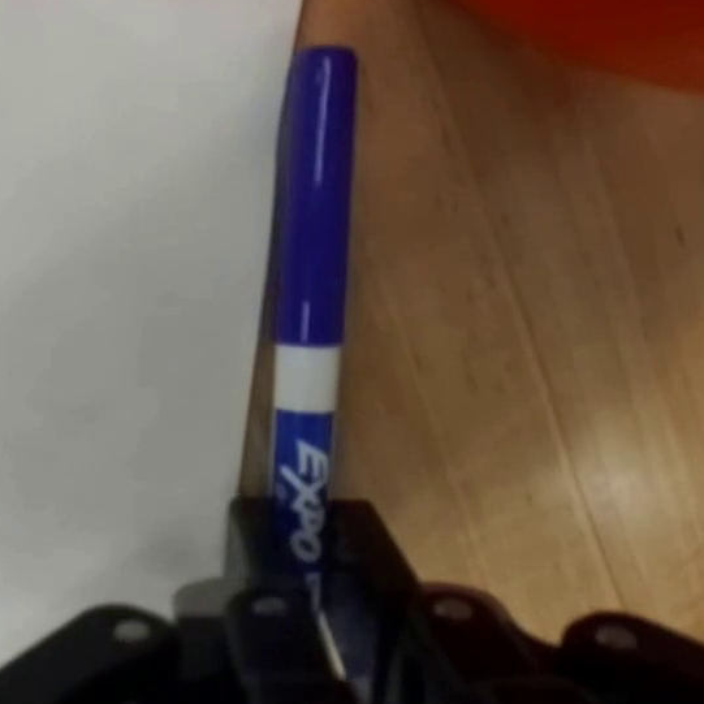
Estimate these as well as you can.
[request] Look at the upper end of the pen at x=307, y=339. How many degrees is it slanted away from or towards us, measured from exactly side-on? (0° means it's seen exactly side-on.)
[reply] towards by 1 degree
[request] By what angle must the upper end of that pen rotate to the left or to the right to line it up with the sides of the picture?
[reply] turn it left by 2 degrees
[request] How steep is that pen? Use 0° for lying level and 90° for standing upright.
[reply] 4 degrees
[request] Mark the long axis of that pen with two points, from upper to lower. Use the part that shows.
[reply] x=318, y=48 and x=297, y=608
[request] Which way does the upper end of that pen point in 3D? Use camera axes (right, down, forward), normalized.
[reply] (0.03, -1.00, -0.03)
